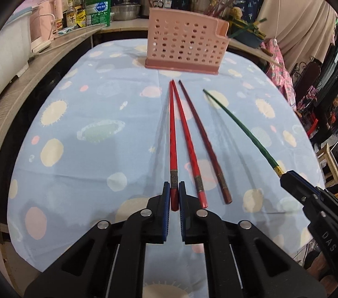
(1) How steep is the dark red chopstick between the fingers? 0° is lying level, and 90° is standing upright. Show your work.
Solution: Ends: upper x=170, y=81; lower x=175, y=211
Axis, lower to upper (right, down, forward): [-0.01, -0.73, 0.68]
Up: [0.12, -0.50, -0.86]
Result: 13°
